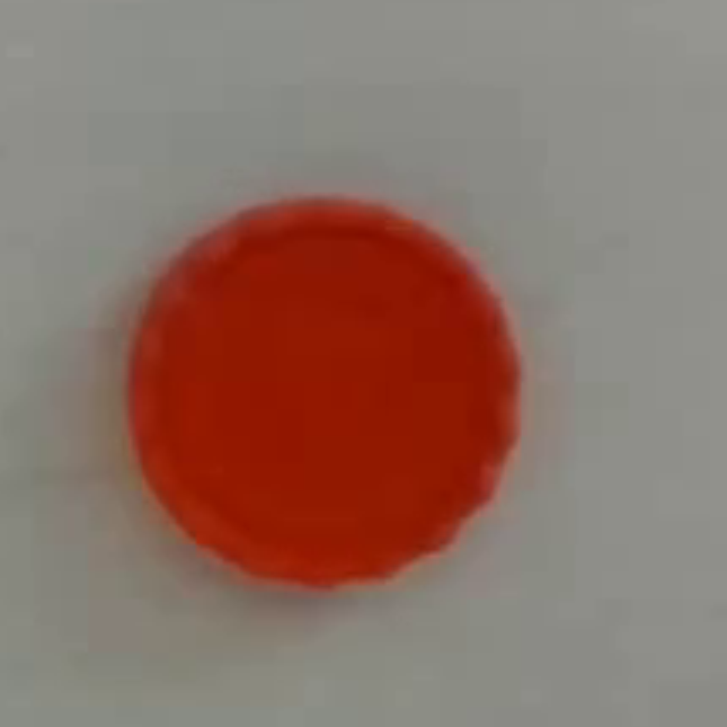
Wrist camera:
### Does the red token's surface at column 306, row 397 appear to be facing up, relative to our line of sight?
No

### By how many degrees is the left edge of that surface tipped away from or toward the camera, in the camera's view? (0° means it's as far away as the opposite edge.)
8 deg toward the camera

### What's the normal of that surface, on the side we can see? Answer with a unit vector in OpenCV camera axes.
(0.15, 0.18, -0.97)

